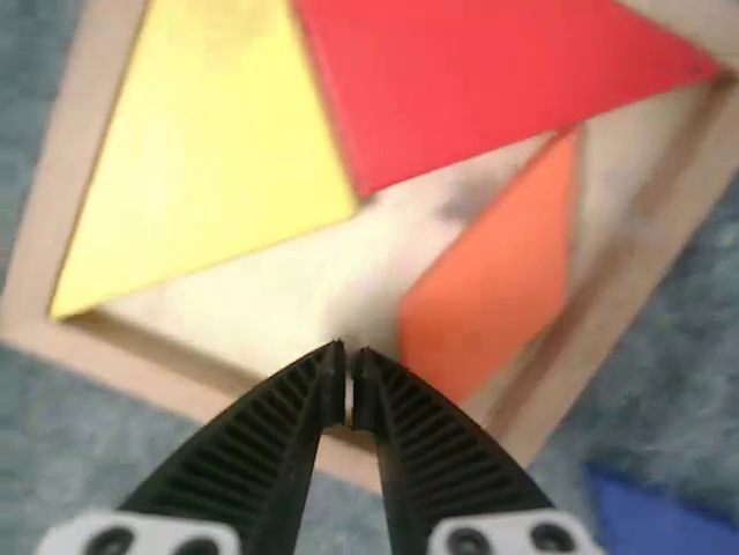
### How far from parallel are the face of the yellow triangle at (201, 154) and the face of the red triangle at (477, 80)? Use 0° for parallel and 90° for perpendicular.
1°

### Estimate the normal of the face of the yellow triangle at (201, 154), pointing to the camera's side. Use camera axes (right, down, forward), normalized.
(-0.02, 0.33, -0.95)

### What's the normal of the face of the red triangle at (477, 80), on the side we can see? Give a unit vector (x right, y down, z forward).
(-0.01, 0.33, -0.94)

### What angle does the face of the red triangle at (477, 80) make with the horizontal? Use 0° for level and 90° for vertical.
1°

